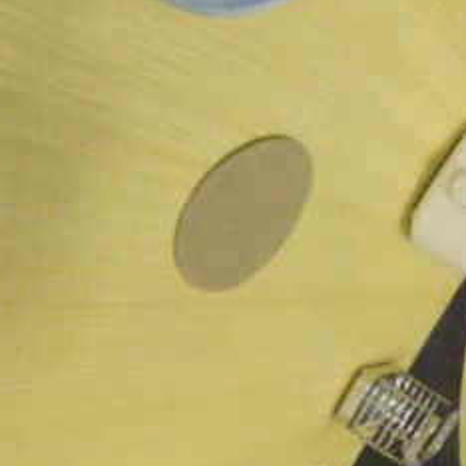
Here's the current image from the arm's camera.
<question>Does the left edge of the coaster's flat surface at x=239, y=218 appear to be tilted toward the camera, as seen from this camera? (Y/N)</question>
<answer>Y</answer>
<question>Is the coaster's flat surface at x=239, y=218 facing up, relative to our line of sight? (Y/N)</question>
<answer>N</answer>
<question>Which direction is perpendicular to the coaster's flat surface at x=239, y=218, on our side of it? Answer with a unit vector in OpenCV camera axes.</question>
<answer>[0.66, 0.46, -0.59]</answer>
